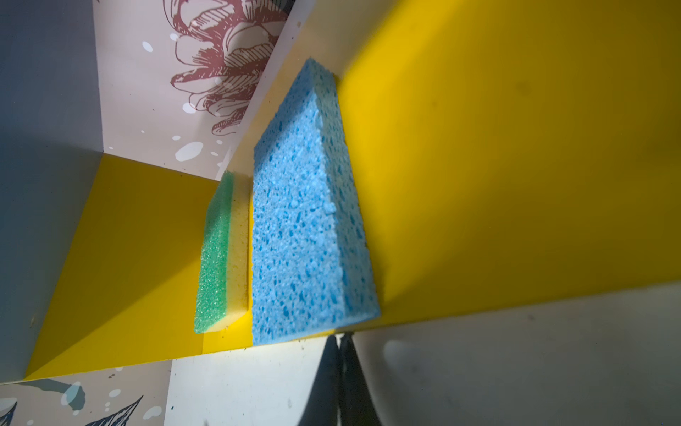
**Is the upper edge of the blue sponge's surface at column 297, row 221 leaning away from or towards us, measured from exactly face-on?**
Away.

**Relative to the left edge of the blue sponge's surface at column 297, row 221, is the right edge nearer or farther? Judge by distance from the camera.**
Nearer.

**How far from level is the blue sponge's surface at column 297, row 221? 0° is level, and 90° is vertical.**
2°.

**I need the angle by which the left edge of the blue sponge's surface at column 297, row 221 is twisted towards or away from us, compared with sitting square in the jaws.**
Away by 49°.

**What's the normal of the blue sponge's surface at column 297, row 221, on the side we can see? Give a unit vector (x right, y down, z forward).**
[-0.74, -0.16, -0.65]

